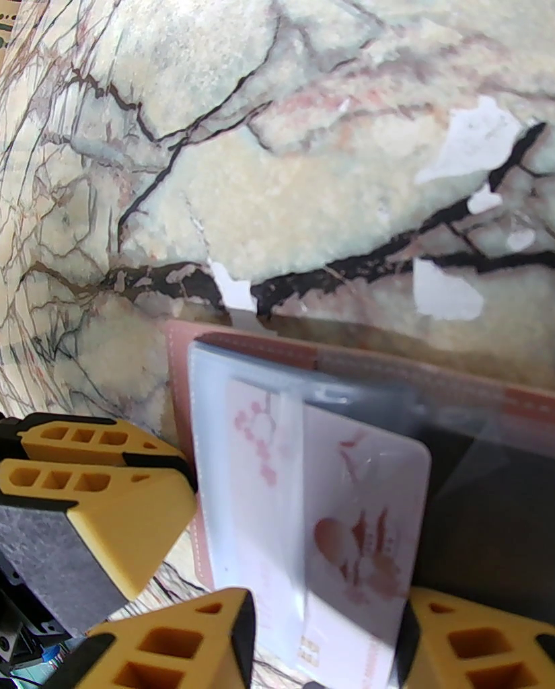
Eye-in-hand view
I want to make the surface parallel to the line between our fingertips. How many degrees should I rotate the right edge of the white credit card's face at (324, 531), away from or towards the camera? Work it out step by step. Normal (right, down, forward): x=-0.73, y=0.10, z=-0.68
Line between the fingertips: x=0.99, y=-0.01, z=-0.12
Result: Turn it 40 deg away from the camera.
